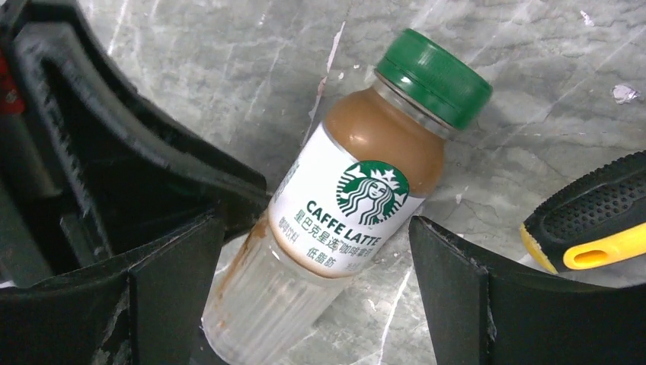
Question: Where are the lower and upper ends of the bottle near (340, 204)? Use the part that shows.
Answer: (221, 358) and (453, 56)

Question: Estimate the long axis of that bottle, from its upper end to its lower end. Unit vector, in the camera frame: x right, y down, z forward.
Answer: (-0.56, 0.77, 0.32)

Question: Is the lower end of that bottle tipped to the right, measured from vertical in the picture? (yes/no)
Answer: no

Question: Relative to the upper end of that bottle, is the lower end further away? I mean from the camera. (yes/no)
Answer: yes

